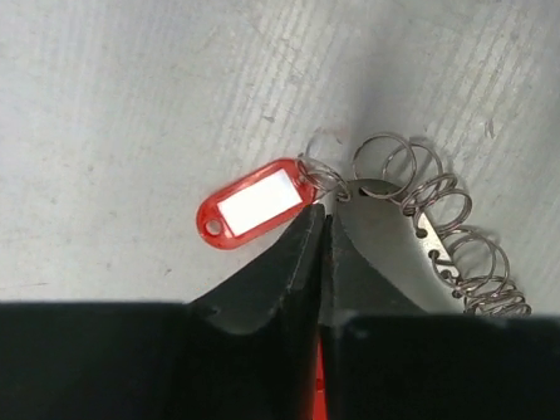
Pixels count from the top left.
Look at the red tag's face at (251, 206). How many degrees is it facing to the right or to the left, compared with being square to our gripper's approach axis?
5 degrees to the left
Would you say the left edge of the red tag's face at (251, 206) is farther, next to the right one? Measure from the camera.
yep
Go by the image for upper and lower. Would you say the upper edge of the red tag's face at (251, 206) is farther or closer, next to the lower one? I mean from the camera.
closer
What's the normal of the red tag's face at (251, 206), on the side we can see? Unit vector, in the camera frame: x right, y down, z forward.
x=-0.20, y=0.41, z=-0.89
